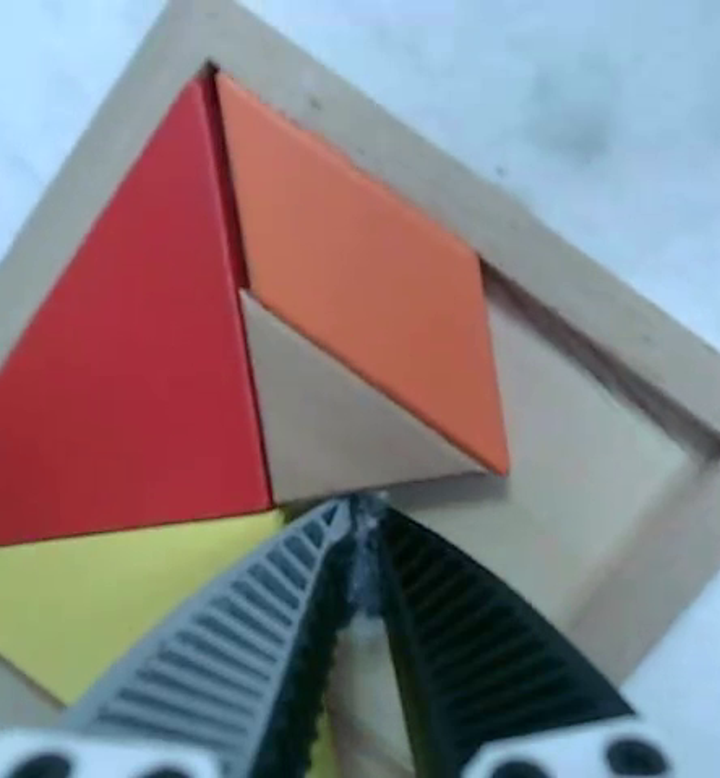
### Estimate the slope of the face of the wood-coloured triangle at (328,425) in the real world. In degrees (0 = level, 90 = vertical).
2°.

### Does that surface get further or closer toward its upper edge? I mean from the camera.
Closer.

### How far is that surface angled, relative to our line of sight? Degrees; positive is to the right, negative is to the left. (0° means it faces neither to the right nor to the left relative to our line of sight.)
-10

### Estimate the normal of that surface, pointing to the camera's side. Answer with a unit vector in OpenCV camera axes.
(-0.12, 0.16, -0.98)

